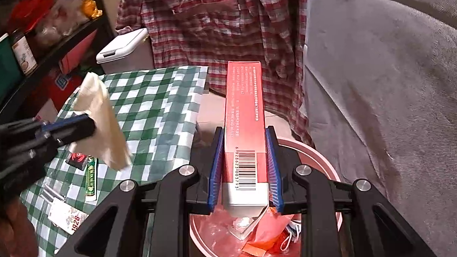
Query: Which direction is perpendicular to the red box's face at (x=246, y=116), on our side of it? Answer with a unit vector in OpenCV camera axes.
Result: x=-0.04, y=-0.46, z=-0.89
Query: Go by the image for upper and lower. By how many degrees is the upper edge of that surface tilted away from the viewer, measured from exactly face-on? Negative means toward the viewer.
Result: 31
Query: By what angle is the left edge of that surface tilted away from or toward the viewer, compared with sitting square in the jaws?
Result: Toward the viewer by 1°.
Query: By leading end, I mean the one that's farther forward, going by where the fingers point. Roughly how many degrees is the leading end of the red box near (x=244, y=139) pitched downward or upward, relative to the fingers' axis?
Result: Upward by 37°.
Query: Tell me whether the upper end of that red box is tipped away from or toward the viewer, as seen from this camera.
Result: Away from the viewer.
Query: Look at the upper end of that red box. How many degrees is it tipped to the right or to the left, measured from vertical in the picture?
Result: To the right by 1°.
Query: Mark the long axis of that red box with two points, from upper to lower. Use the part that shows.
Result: (x=246, y=61) and (x=243, y=216)
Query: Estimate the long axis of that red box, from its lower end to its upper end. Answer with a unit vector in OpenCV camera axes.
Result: x=0.06, y=-0.90, z=0.43
